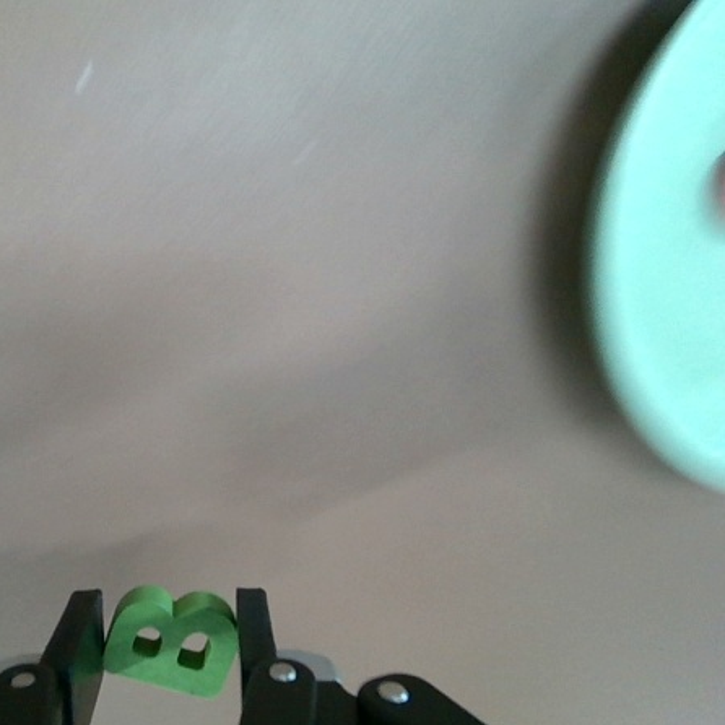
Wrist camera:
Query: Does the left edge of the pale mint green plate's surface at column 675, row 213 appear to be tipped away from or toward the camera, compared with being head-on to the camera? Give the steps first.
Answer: Normal (right, down, forward): [0.38, 0.22, -0.90]
Result: toward the camera
